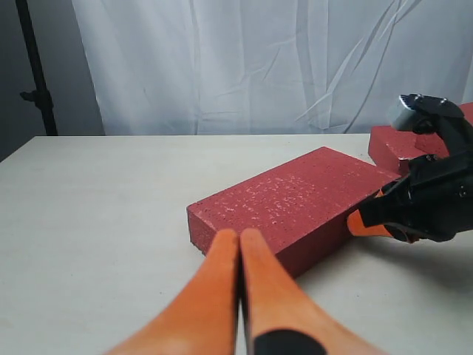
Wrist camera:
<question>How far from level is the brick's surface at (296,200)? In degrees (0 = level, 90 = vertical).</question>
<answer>1 deg.</answer>
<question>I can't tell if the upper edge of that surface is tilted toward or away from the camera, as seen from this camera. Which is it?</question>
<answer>Away.</answer>
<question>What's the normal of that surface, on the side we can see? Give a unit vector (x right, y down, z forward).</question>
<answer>(-0.03, -0.87, -0.49)</answer>
